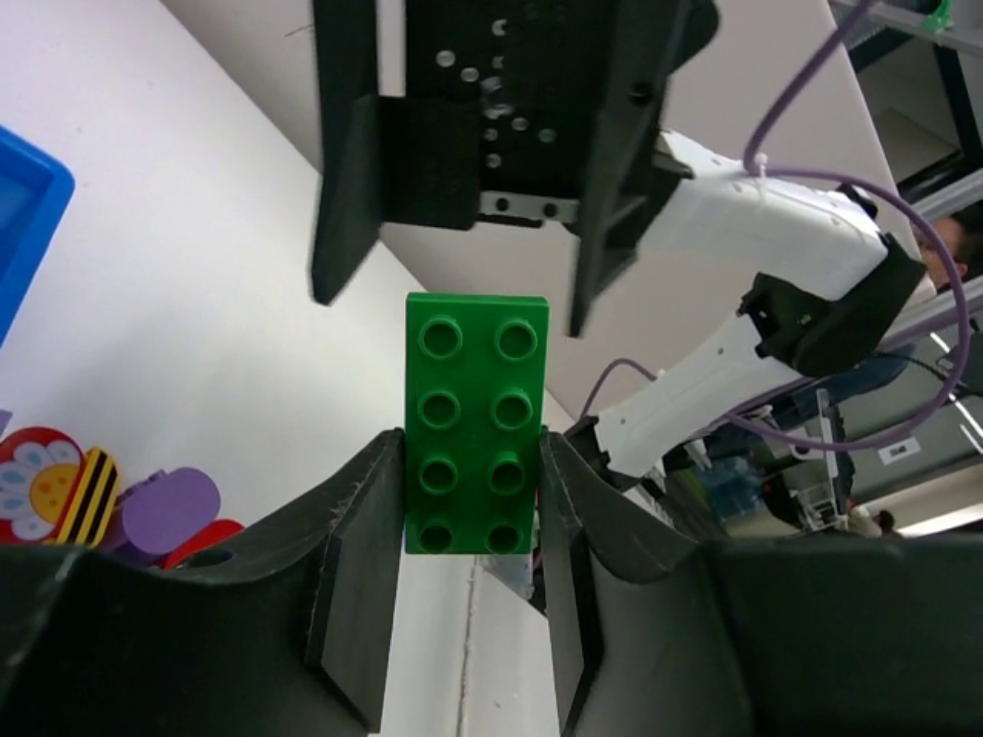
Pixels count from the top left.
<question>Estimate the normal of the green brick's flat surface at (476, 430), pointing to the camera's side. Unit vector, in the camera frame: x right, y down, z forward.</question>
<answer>x=0.06, y=0.17, z=-0.98</answer>
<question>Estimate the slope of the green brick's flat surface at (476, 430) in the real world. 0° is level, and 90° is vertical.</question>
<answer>69 deg</answer>
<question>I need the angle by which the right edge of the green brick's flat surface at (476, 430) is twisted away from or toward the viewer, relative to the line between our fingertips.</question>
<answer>away by 4 deg</answer>
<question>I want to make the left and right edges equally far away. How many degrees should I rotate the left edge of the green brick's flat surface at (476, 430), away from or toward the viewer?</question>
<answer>turn it away from the viewer by 2 deg</answer>
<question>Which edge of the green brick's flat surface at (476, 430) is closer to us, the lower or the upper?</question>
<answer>upper</answer>
